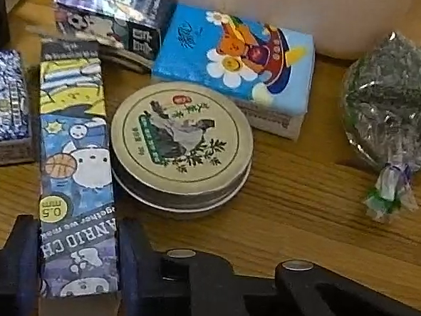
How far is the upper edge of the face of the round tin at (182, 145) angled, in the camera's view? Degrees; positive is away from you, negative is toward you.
37
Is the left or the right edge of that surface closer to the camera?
The left edge
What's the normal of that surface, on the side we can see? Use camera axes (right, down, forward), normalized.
[0.16, -0.59, -0.79]
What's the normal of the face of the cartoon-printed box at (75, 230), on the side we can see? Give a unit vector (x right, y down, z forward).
[0.15, -0.65, -0.75]
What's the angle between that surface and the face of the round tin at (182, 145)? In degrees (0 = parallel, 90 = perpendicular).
4°
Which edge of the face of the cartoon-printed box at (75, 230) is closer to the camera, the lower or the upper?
The lower edge
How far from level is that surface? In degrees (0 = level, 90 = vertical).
5°
